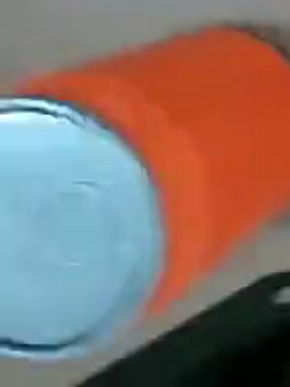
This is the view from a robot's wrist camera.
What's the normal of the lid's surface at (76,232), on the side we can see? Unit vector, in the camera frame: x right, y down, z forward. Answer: [-0.56, 0.32, -0.76]
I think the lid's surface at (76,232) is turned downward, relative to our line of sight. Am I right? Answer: Yes.
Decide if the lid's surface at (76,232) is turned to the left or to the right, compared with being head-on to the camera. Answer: Left.
